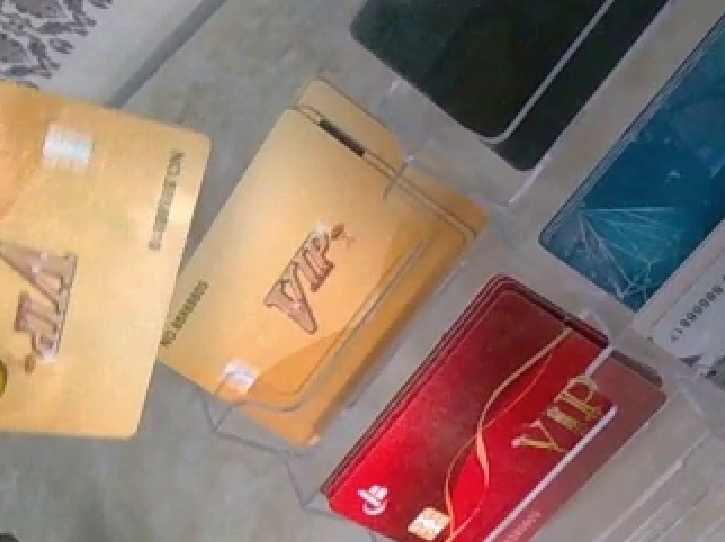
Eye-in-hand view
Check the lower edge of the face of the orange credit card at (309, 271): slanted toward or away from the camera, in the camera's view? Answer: away
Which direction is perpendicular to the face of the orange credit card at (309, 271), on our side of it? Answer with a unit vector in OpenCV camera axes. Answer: [-0.24, 0.34, -0.91]
